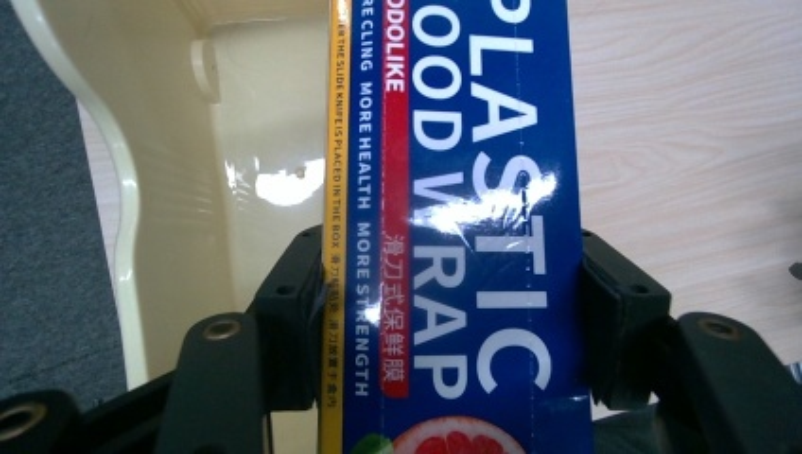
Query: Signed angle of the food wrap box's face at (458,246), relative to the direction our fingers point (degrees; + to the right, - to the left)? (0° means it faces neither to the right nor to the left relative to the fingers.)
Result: 4
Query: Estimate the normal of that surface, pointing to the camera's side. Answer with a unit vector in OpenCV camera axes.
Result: (0.06, -0.17, -0.98)
